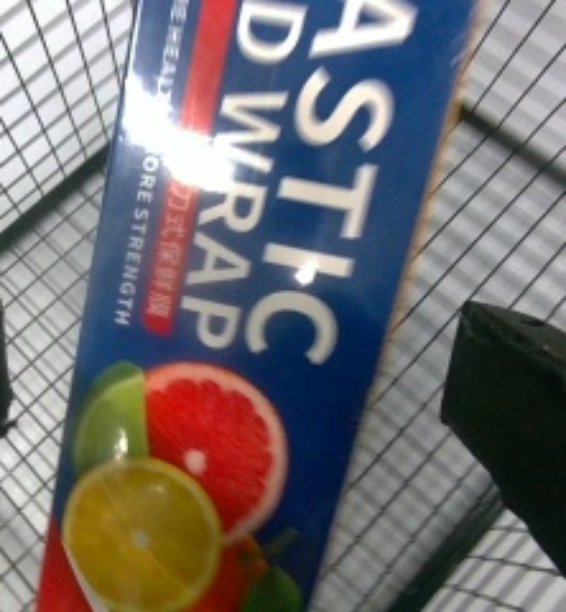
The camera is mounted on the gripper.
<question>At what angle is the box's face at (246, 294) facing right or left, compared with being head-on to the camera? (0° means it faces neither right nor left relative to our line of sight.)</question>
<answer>0 degrees</answer>
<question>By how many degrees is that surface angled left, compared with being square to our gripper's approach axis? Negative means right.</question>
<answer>8</answer>
